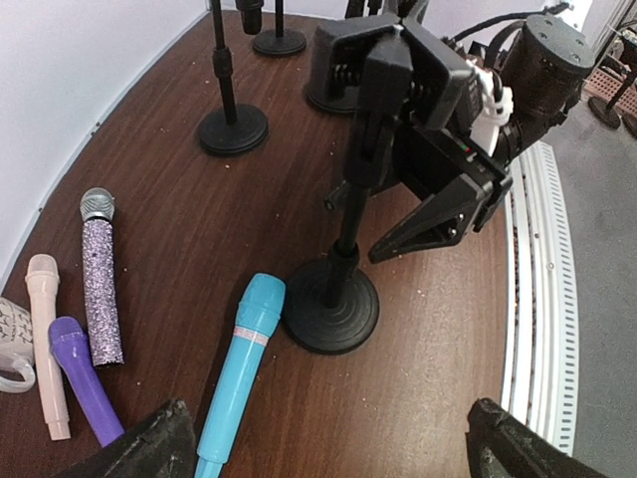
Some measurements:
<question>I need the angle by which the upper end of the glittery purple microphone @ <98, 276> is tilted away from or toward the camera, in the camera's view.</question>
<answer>away by 26°</answer>
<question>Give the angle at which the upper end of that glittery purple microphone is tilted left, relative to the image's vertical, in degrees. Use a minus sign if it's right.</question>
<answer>4</answer>
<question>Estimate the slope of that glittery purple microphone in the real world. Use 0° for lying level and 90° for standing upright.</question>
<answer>3°</answer>
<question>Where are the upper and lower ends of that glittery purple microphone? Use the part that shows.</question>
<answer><97, 187> and <109, 364></answer>
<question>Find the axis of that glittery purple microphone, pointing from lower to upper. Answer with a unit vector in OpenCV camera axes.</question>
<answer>[-0.32, -0.86, 0.39]</answer>
